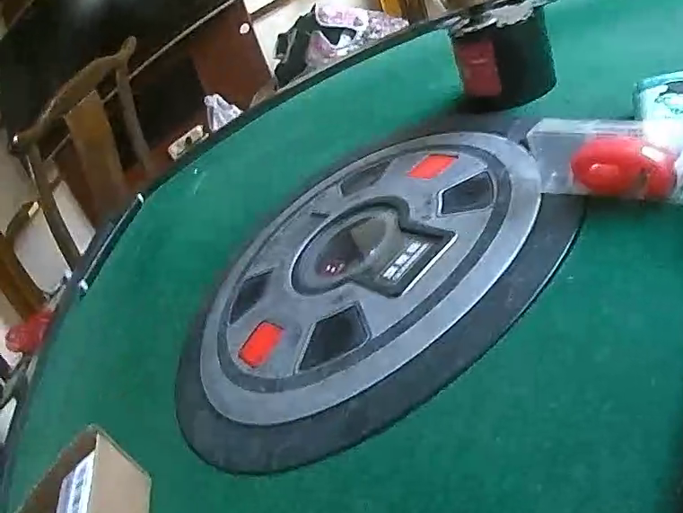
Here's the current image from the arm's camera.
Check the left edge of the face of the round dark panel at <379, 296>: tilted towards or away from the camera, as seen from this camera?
away
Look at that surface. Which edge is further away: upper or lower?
upper
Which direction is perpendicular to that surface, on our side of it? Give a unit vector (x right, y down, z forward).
[-0.49, -0.73, -0.48]
